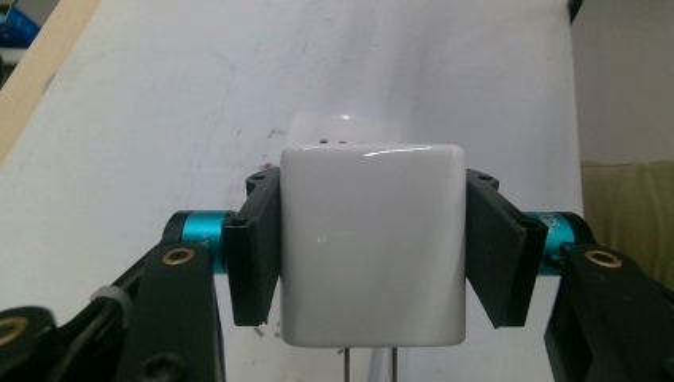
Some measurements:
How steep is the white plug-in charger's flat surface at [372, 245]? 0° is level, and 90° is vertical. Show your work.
Normal (right, down, forward): [-0.01, -0.02, -1.00]
Up: [-0.12, -0.39, -0.91]
Result: 23°

